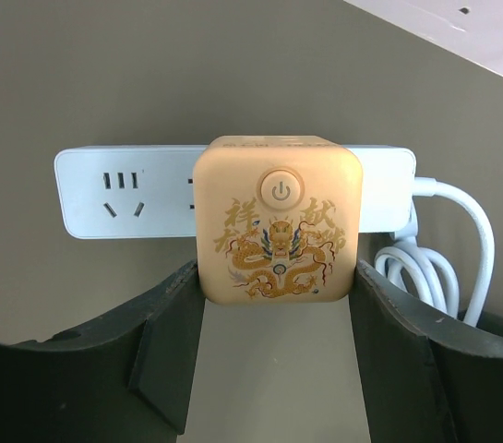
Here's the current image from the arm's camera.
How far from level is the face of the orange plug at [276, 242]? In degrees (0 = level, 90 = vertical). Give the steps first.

Normal (right, down, forward): [0.00, 0.24, -0.97]
Up: [0.14, -0.12, -0.98]
Result: 22 degrees

